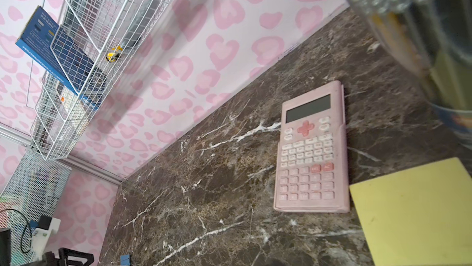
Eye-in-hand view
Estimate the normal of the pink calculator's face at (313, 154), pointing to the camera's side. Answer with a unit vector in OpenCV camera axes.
x=-0.67, y=-0.45, z=-0.59
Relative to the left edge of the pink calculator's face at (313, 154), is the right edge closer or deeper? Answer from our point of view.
Closer
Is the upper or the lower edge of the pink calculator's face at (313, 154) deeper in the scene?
The upper edge
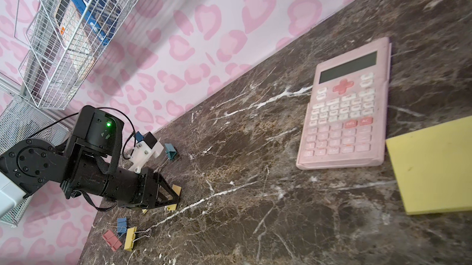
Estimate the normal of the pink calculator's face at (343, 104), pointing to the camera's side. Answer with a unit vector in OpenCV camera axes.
x=-0.56, y=-0.57, z=-0.60
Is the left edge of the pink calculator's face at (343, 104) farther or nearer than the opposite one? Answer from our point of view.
Farther
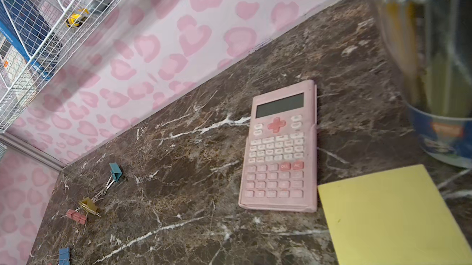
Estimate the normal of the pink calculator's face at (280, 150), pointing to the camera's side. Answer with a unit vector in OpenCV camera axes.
x=-0.49, y=-0.51, z=-0.70
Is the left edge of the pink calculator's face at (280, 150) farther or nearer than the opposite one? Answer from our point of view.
Farther
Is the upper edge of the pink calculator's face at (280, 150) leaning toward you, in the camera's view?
No
